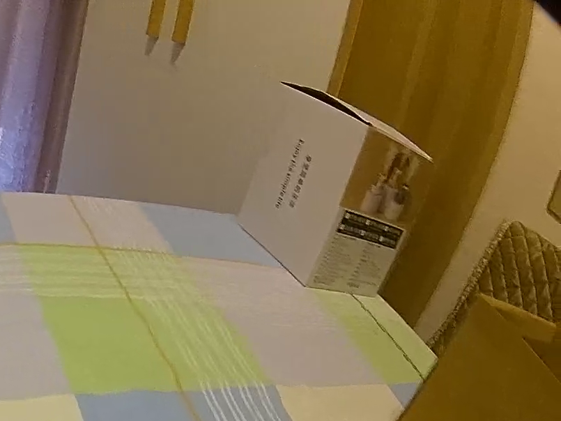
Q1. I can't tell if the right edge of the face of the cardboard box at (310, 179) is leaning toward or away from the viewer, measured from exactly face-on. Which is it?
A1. Toward the viewer

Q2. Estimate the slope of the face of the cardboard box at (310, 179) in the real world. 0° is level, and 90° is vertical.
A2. 89°

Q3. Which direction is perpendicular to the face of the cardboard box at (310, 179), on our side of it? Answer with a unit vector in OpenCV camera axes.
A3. [-0.70, -0.11, -0.71]

